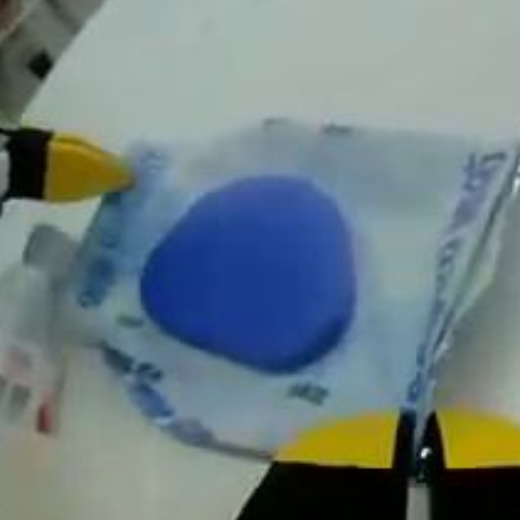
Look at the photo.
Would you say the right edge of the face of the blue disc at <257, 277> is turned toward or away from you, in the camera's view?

toward me

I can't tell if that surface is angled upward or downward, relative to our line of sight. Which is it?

upward

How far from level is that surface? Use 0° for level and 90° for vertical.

4 degrees

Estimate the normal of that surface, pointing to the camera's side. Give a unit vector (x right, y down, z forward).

x=-0.61, y=-0.43, z=-0.66

